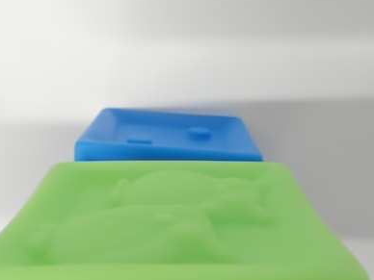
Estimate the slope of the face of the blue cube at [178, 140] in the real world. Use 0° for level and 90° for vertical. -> 88 deg.
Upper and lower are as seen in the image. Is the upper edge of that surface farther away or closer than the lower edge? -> Farther away.
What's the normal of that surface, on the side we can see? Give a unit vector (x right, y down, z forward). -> x=0.07, y=-0.96, z=-0.27
